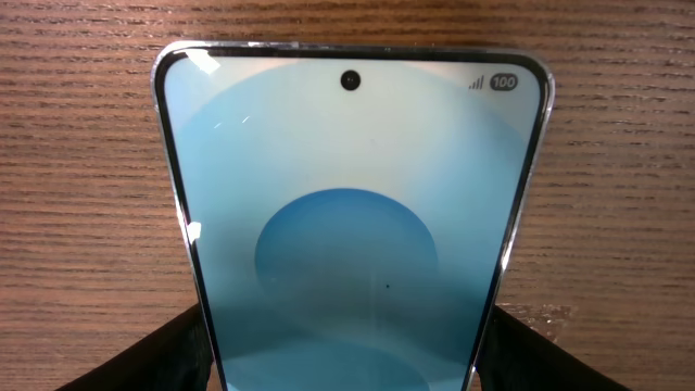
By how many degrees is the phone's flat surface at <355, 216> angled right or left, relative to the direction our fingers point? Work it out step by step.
Normal (right, down, forward): (-0.01, 0.42, -0.91)
Fingers: (0.01, -0.44, 0.90)
Result: 0 degrees
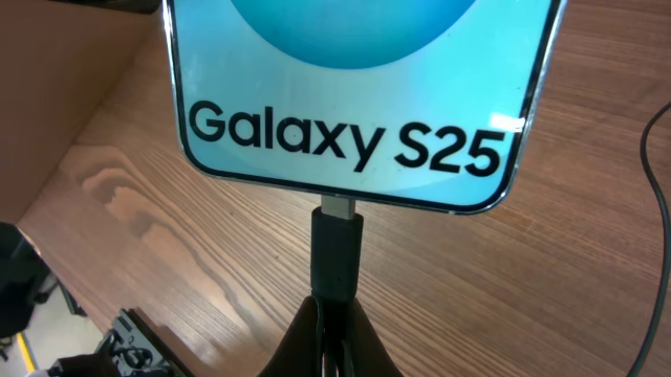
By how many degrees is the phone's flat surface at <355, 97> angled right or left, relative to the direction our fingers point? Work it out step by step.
Normal (right, down, forward): (-0.18, 0.38, -0.91)
Fingers: (0.00, -0.42, 0.91)
Result: left by 10 degrees
